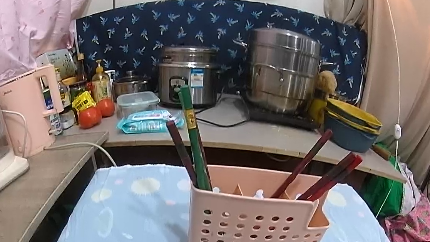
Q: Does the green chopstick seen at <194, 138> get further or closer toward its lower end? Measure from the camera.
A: Further
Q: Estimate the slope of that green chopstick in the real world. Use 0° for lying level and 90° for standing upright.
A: 78 degrees
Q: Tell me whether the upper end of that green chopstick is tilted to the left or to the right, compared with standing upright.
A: Left
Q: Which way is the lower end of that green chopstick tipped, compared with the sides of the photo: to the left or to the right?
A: Right
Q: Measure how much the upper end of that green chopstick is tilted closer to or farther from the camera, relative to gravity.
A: 0 degrees
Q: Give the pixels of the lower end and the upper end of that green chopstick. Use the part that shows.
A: <204, 192> and <183, 85>
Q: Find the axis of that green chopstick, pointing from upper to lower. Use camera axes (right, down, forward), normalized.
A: [0.13, 0.93, 0.34]
